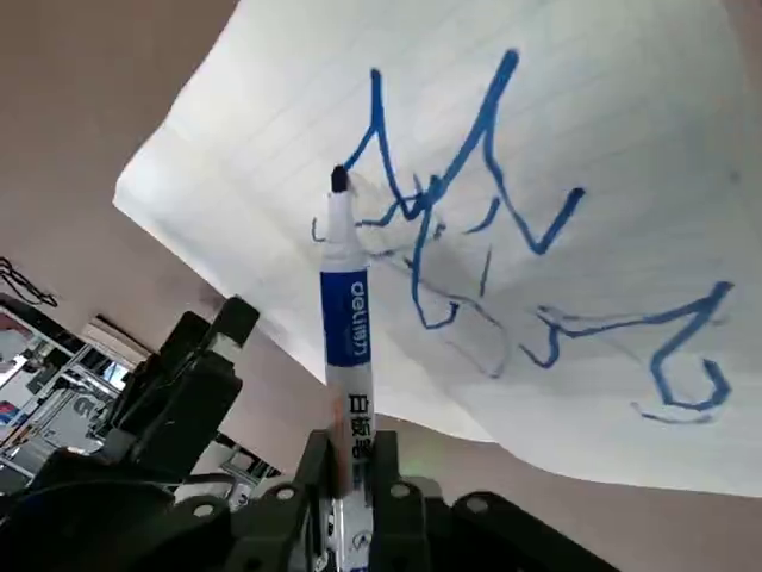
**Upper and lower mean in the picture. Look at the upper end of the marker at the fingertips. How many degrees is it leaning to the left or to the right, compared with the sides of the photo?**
3° to the left

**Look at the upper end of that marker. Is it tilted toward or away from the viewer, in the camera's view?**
toward the viewer

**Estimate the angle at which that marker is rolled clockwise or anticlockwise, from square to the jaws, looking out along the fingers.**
2° anticlockwise

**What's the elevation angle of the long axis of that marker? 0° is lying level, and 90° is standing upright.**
42°

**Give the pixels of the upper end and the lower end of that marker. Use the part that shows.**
(337,166) and (358,570)

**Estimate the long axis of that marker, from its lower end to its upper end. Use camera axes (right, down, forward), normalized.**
(-0.04, -1.00, -0.08)

